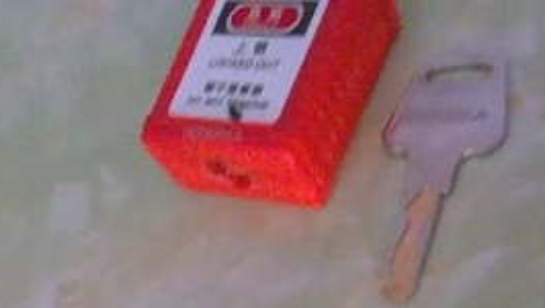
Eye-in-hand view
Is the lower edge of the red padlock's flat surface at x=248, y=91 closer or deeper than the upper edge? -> closer
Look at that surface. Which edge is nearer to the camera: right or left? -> the right edge
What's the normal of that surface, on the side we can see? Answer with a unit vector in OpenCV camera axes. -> (-0.39, -0.55, -0.74)
